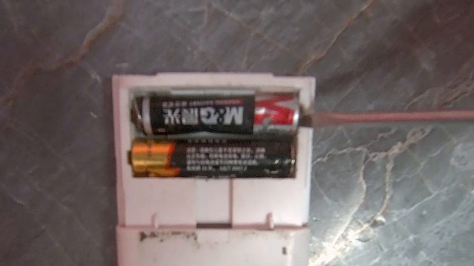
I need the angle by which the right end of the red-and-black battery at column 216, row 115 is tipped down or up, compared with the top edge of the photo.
0 degrees
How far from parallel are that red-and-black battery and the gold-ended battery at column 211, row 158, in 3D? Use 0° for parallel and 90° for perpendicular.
2 degrees
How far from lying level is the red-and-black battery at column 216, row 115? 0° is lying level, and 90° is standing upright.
3 degrees
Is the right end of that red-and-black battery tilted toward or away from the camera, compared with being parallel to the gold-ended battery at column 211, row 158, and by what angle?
1 degree toward
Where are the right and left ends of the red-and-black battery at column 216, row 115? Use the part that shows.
column 300, row 115 and column 132, row 114
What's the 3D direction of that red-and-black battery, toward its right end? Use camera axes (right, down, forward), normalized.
(1.00, 0.02, 0.07)
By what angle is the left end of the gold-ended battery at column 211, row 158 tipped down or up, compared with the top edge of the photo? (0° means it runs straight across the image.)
1 degree down
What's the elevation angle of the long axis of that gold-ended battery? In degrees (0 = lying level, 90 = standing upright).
1 degree
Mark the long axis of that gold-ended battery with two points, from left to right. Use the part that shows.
column 128, row 160 and column 295, row 156
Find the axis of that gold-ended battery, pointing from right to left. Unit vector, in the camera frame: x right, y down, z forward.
(-1.00, 0.01, -0.09)
